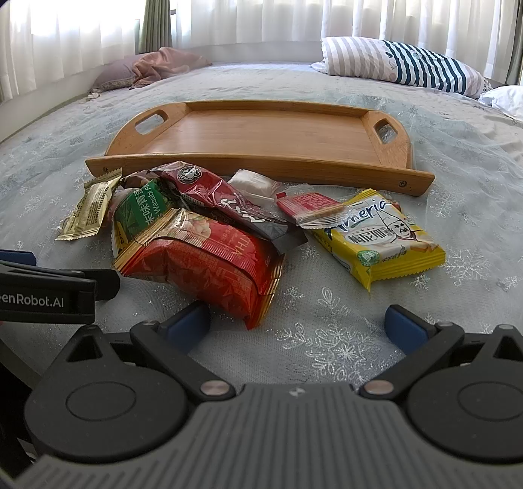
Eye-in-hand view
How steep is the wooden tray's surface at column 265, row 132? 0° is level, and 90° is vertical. 0 deg
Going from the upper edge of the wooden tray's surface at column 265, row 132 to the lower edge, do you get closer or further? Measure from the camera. closer
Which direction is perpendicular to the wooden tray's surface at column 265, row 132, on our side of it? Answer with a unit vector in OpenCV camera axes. (-0.04, -0.75, -0.66)
